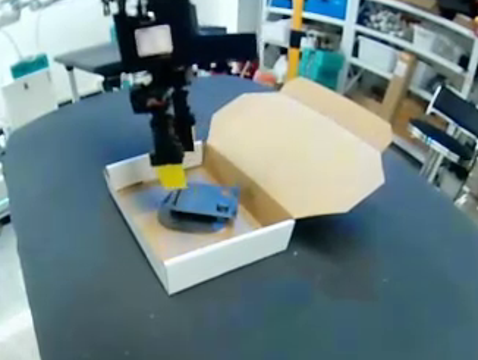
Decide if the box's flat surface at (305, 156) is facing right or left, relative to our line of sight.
left
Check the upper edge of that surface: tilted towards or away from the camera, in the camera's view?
away from the camera
